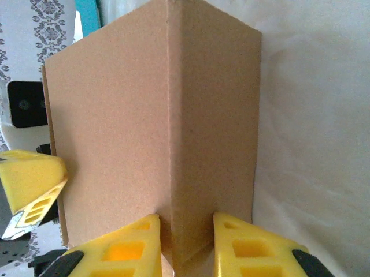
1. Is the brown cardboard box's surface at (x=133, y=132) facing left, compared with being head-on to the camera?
yes
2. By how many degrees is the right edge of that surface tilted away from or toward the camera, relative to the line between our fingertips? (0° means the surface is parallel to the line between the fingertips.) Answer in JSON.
{"direction": "toward", "degrees": 45}
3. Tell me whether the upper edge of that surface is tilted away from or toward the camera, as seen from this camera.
toward
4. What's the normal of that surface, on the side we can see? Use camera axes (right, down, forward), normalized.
(-0.71, 0.12, -0.70)
